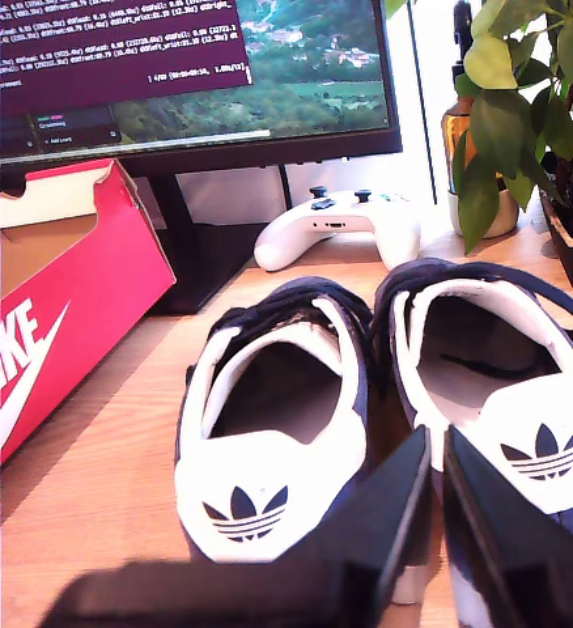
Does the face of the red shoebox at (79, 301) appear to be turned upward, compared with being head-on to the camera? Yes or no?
Yes
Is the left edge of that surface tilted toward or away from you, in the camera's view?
Toward me
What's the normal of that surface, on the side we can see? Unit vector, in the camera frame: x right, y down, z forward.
x=0.93, y=-0.08, z=-0.36
